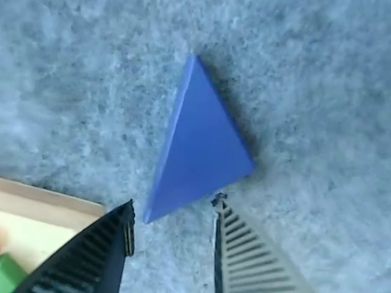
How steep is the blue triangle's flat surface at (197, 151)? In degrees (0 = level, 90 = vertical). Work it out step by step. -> Normal (right, down, forward): [0.10, 0.39, -0.92]
Up: [0.11, 0.42, -0.90]
Result: 2°
